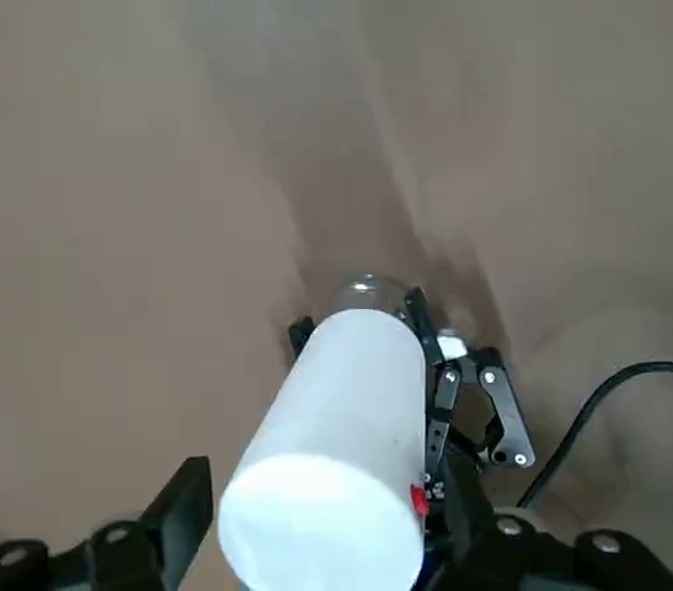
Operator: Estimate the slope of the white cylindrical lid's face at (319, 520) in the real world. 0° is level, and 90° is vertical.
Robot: 5 degrees.
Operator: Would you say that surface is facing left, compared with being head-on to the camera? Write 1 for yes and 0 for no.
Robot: 1
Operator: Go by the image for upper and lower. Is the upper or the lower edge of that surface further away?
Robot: The lower edge.
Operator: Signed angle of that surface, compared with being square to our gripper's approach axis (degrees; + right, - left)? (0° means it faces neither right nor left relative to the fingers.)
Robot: -6
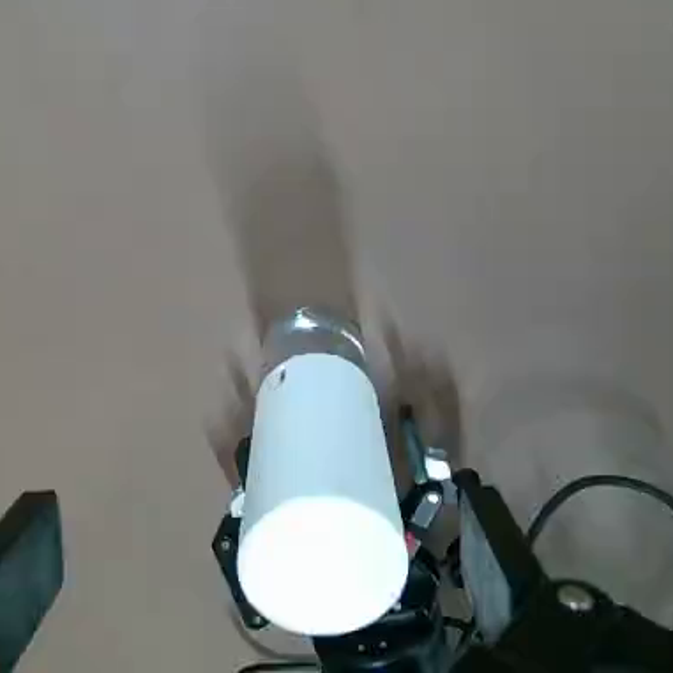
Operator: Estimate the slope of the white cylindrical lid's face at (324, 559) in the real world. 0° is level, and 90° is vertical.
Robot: 6 degrees.
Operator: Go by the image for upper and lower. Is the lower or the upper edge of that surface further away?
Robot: The lower edge.
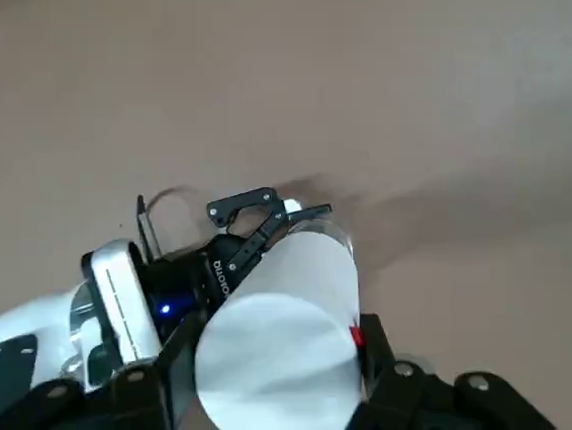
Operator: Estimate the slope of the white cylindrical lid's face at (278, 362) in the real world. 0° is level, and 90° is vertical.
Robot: 6 degrees.
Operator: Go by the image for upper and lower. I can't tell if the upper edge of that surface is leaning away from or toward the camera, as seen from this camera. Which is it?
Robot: Toward the camera.
